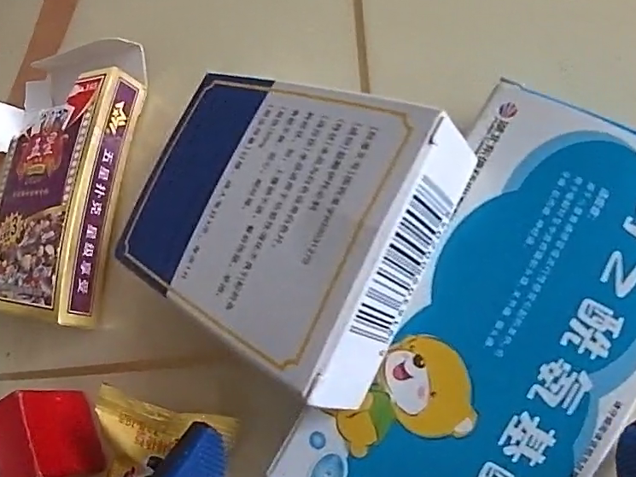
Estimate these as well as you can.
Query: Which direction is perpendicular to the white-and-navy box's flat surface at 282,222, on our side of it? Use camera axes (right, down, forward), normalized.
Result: x=-0.57, y=-0.30, z=-0.77
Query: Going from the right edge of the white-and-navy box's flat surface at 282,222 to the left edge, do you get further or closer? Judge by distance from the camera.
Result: Further.
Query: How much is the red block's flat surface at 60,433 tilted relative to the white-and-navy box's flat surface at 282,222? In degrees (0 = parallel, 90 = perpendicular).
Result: 83°.
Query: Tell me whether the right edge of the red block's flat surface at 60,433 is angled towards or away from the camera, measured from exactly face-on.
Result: Away.
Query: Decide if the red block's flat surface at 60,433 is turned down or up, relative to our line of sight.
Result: Up.
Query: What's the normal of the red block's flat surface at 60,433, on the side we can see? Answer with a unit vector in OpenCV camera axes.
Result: x=0.85, y=-0.43, z=-0.29
